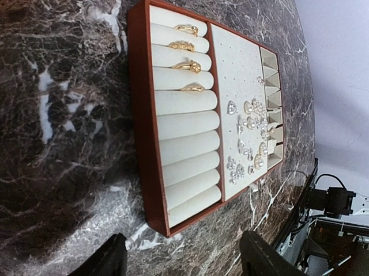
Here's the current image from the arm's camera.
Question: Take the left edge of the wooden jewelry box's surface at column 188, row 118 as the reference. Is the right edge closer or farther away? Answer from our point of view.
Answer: farther away

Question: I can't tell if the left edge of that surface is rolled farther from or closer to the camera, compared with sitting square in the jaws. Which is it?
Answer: closer

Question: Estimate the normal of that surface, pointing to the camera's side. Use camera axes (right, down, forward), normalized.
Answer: [0.67, 0.05, -0.74]

